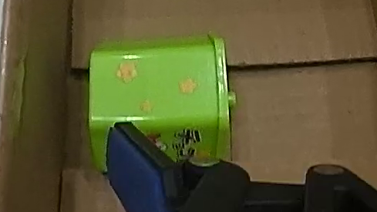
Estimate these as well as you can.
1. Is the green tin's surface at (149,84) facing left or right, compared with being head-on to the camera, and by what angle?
1 degree right
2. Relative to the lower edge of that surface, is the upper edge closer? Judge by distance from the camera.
nope
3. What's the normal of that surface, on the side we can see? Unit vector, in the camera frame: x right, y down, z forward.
(0.08, -0.21, -0.97)
